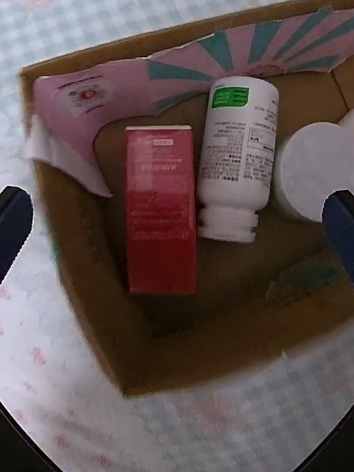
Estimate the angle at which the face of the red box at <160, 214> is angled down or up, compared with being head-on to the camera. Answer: down by 1°
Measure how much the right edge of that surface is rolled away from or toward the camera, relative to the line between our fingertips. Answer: away from the camera by 2°
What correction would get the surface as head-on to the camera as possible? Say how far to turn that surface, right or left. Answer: 0°
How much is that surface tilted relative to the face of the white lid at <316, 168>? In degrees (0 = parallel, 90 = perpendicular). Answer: 2°
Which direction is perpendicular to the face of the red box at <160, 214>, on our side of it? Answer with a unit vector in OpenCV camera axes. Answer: [0.05, 0.08, -1.00]
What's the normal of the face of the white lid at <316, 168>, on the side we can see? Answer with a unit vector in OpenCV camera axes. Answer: [0.07, 0.05, -1.00]
